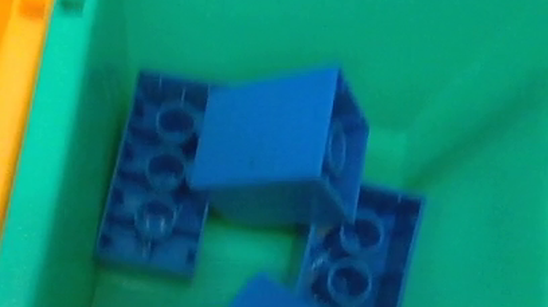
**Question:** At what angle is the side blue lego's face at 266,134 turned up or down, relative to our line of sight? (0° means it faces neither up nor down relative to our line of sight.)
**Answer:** Up by 29°.

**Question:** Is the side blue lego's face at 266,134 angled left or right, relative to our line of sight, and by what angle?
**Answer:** Left by 25°.

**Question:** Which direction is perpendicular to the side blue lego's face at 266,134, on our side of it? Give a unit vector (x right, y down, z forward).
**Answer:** x=-0.36, y=-0.43, z=-0.83

